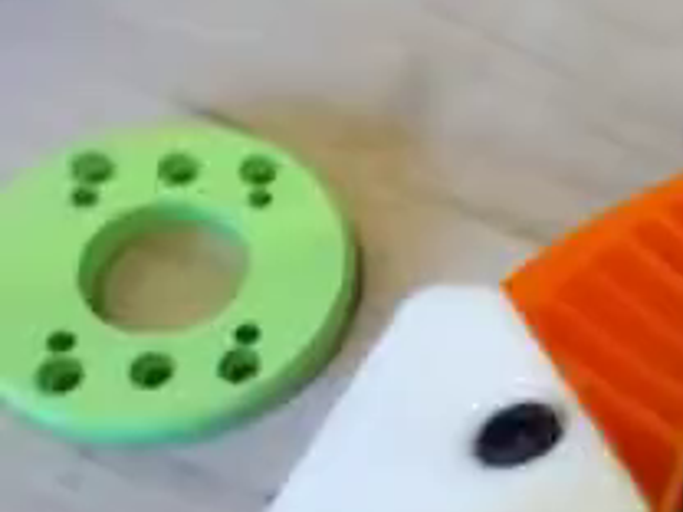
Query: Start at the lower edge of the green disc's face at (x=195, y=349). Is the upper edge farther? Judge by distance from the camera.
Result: yep
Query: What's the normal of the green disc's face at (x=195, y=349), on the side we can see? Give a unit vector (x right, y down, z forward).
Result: (-0.04, -0.34, -0.94)
